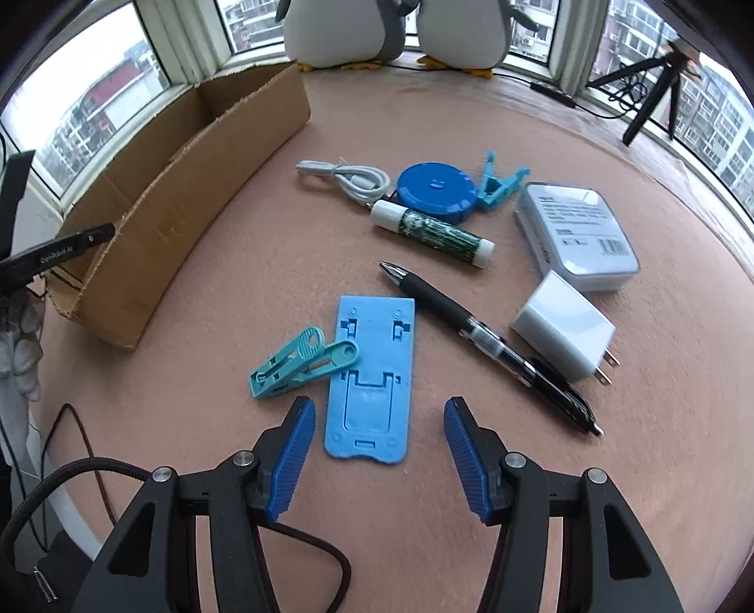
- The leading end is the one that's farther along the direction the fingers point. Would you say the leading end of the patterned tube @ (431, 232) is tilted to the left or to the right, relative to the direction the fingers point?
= Left
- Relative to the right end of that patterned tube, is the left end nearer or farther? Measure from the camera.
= Farther
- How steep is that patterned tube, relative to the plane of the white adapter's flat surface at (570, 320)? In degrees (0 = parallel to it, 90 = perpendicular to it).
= 2°
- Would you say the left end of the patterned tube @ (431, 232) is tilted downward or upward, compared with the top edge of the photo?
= Up
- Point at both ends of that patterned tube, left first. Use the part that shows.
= (372, 207) and (489, 260)
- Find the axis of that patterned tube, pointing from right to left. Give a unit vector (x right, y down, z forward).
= (-0.86, -0.45, 0.24)
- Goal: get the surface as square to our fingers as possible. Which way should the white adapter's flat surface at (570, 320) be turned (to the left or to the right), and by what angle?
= Turn it right by 5°
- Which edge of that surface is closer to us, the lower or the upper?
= Lower
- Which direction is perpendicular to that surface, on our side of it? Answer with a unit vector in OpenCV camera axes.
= (-0.07, -0.42, -0.90)
